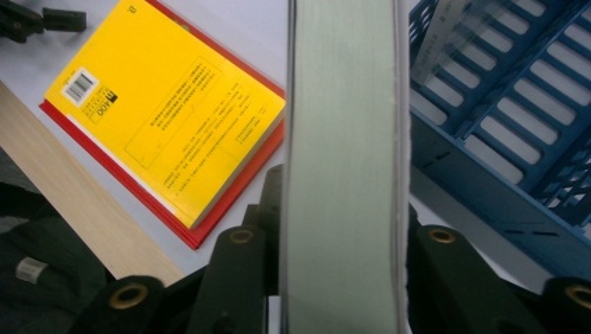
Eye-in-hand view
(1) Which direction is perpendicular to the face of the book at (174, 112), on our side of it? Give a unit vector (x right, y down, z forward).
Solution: [-0.14, -0.14, -0.98]
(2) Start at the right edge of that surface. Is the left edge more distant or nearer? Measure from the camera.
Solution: more distant
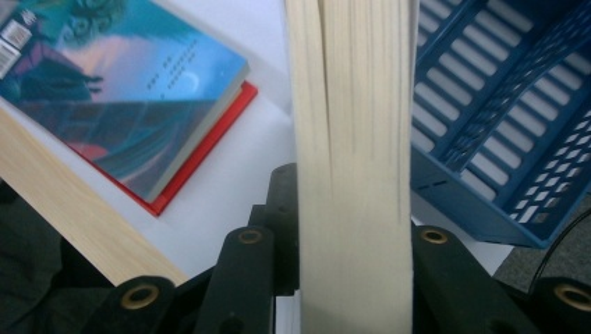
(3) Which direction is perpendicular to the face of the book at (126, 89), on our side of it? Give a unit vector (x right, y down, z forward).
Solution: [-0.02, -0.13, -0.99]
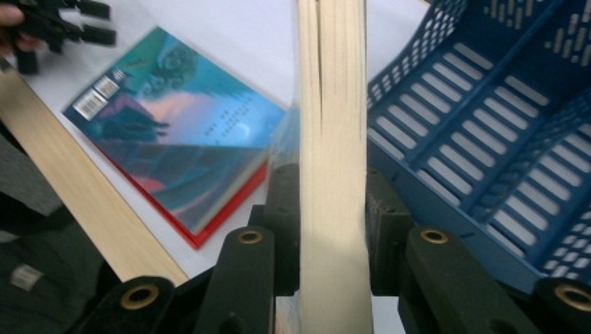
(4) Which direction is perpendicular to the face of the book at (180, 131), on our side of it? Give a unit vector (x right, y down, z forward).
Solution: [-0.06, -0.32, -0.94]
